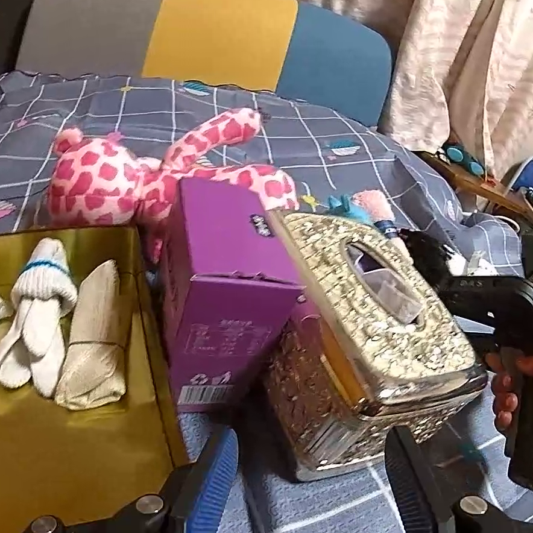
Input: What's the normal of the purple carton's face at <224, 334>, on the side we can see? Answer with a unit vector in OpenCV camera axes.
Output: (0.26, 0.62, -0.74)
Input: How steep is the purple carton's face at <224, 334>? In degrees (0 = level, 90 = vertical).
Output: 88 degrees
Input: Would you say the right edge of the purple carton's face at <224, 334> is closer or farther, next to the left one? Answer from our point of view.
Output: Farther
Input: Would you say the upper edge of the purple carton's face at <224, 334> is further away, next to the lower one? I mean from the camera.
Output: No
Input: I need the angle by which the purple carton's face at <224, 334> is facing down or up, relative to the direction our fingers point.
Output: 36 degrees down
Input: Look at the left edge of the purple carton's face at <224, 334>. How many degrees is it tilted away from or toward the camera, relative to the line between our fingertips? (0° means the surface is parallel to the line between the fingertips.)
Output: 20 degrees toward
